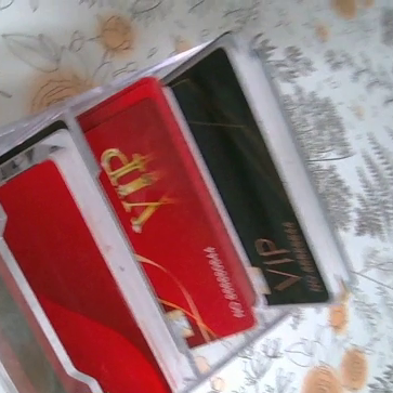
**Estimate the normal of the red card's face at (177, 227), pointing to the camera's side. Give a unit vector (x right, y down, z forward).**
[0.02, 0.11, -0.99]

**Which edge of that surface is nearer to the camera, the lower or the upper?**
Upper

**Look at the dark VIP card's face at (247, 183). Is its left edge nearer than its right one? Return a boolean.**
False

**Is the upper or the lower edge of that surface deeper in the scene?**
Lower

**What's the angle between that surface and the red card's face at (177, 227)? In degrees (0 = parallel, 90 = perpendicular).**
35°

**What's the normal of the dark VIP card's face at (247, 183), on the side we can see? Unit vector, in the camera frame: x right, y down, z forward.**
[-0.51, 0.33, -0.79]

